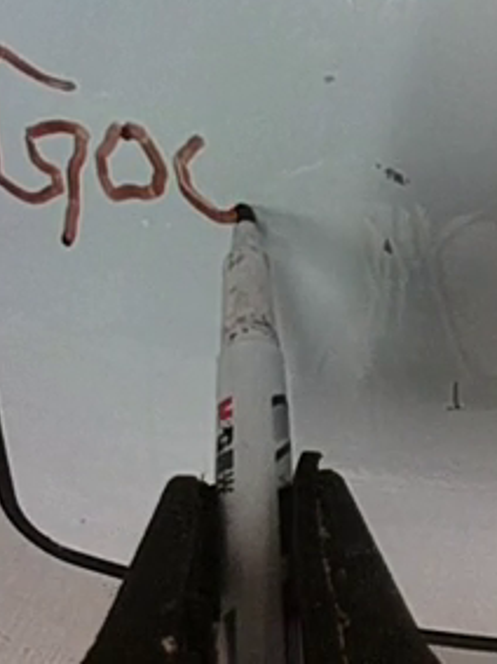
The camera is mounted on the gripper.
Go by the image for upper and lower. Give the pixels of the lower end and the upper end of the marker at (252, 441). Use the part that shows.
(254, 663) and (250, 219)
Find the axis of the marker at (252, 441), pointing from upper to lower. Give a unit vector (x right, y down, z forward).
(0.00, 0.65, -0.76)
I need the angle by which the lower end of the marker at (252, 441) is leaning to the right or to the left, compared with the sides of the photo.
0 deg
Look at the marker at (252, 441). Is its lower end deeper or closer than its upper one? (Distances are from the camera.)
closer
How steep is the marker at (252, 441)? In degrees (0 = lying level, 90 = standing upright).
26 deg
